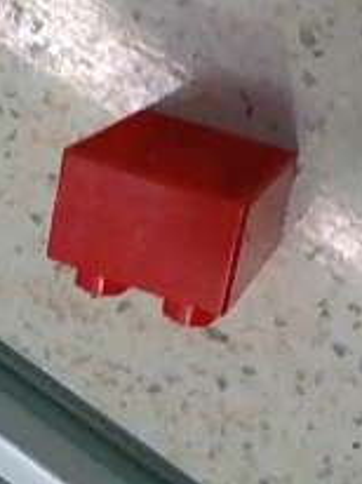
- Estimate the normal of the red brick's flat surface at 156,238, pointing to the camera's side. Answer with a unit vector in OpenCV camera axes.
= x=-0.36, y=0.32, z=-0.88
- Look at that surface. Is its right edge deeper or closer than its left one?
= Closer.
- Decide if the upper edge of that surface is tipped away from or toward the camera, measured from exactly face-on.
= Toward the camera.
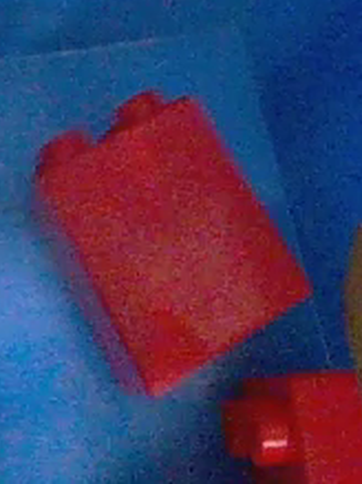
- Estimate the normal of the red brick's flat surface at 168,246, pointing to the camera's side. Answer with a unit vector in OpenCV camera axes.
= x=0.20, y=-0.13, z=-0.97
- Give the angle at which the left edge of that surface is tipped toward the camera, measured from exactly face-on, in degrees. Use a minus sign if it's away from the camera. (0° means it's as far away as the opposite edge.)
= 11
